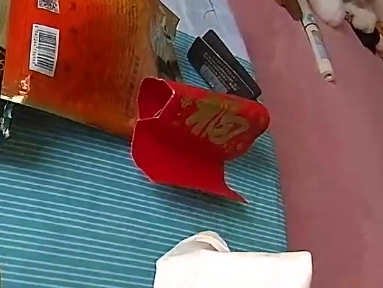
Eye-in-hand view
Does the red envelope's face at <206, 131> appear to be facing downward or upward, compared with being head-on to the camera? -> Down.
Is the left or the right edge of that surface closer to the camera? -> Left.
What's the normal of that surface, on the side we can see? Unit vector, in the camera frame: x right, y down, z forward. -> (0.44, 0.67, -0.59)
